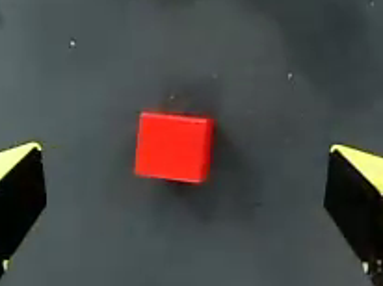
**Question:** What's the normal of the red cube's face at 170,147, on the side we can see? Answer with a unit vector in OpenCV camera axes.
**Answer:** (-0.17, 0.05, -0.98)

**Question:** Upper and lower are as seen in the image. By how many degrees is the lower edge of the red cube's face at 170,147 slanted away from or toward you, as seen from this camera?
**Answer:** 4° away from me

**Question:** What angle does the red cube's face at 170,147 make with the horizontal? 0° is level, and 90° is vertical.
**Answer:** 1°

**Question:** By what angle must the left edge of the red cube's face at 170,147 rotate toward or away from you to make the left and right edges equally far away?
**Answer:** turn it 13° toward me

